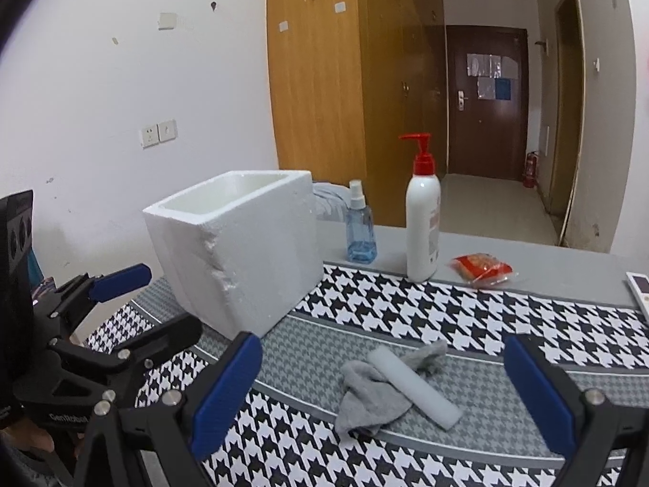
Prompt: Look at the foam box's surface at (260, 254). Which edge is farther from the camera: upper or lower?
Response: lower

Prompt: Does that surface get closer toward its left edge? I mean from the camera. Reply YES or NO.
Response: YES

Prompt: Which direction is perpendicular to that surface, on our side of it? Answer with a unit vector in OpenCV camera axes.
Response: x=0.82, y=0.16, z=-0.56

